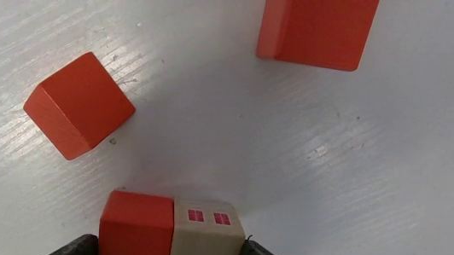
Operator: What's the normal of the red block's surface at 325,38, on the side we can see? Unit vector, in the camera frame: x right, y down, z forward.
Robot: [0.13, 0.22, -0.97]
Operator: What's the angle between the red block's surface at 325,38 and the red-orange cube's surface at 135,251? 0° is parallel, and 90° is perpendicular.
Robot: 2 degrees
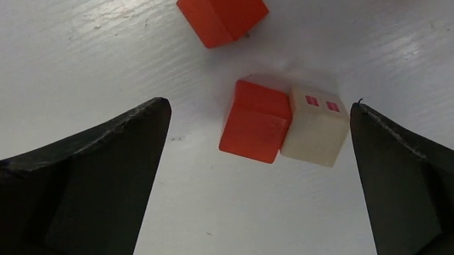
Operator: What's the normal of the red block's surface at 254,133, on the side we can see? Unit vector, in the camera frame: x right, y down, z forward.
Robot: [-0.11, 0.49, -0.86]
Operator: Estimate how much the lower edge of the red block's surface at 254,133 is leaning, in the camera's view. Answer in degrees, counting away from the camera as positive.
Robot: 31
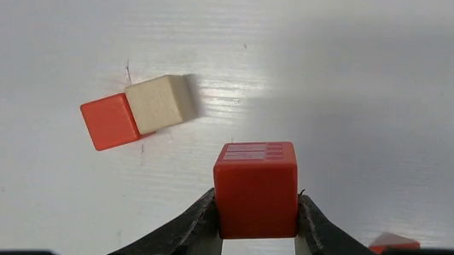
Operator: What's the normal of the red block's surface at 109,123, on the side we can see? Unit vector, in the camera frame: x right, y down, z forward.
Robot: [-0.14, 0.10, -0.99]
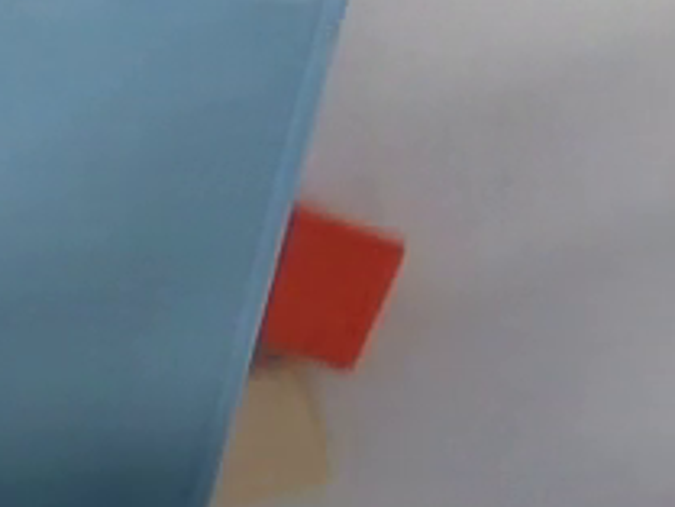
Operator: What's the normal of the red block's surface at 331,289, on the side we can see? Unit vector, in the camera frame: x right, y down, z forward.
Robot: [0.12, -0.06, -0.99]
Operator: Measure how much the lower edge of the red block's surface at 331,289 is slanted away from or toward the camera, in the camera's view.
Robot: toward by 2 degrees
